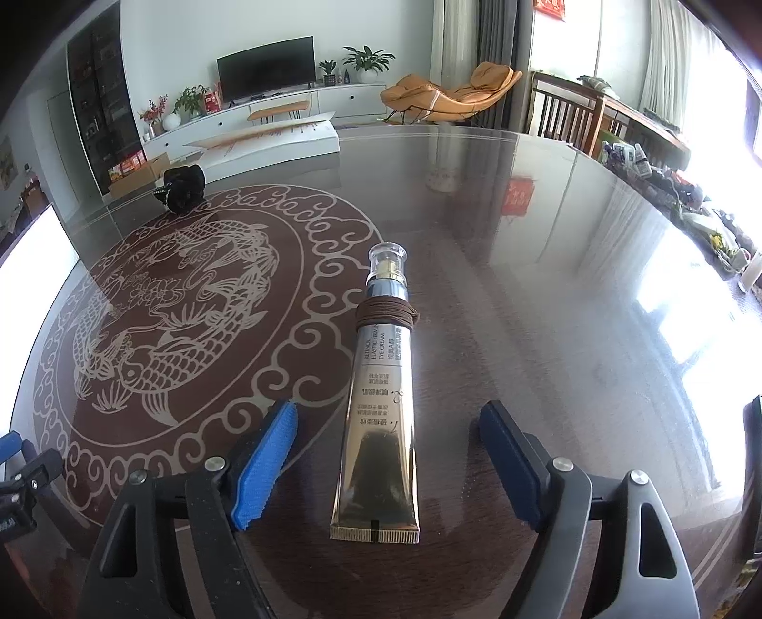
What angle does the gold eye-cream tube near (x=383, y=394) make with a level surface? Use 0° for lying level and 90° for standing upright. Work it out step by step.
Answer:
Ends: lower (x=375, y=543); upper (x=390, y=242)
Axis, upper to lower (right, down, forward): (-0.05, 0.83, -0.56)
Up: (-0.02, -0.65, -0.76)
Result: 7 degrees.
